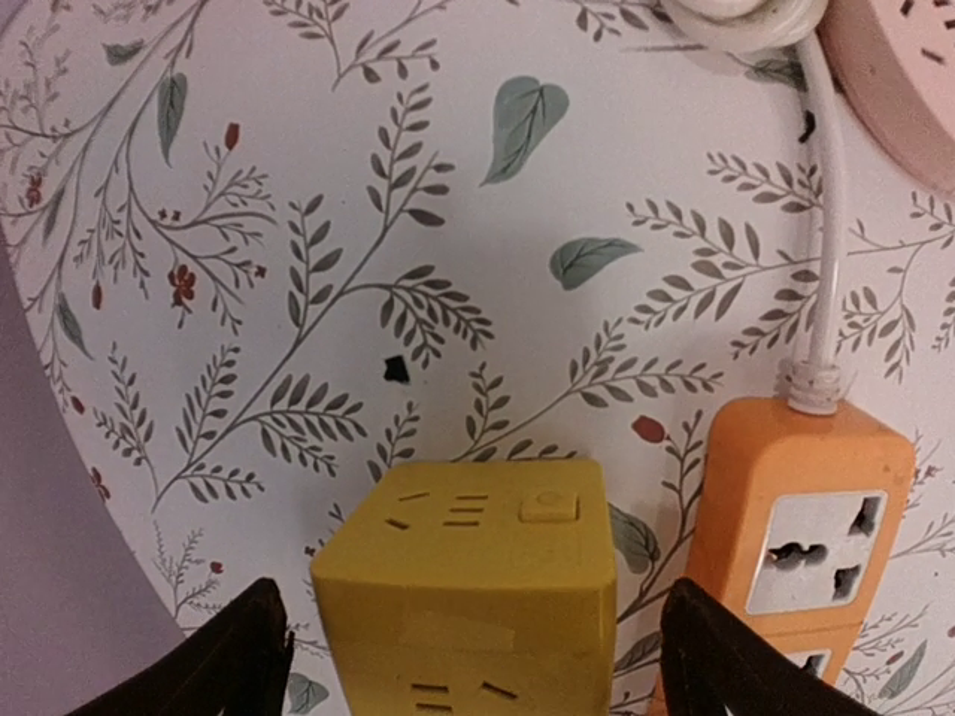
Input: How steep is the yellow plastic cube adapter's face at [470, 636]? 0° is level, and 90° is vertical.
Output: 1°
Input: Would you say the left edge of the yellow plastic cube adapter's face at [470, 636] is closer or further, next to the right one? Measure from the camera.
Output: further
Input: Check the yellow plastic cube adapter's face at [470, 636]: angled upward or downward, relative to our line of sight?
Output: downward
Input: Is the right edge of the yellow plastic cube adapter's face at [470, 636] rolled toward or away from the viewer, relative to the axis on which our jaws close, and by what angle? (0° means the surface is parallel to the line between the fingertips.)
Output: 10° toward the viewer
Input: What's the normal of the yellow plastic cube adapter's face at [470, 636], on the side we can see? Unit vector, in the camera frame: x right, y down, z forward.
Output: x=-0.17, y=0.17, z=-0.97
